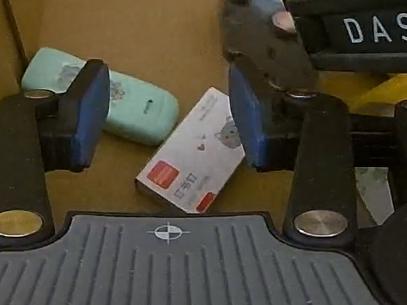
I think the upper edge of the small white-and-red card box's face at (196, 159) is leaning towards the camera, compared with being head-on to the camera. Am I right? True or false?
false
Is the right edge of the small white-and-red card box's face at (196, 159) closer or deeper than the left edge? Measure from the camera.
deeper
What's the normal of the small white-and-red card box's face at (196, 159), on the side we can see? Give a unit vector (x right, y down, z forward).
(0.15, -0.37, -0.92)
